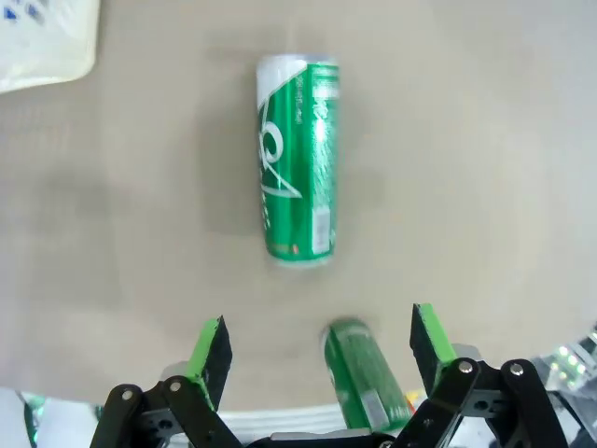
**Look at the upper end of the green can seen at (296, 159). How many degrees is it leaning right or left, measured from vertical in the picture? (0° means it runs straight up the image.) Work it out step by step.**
Ends: upper (294, 55); lower (297, 263)
Result: Left by 1°.

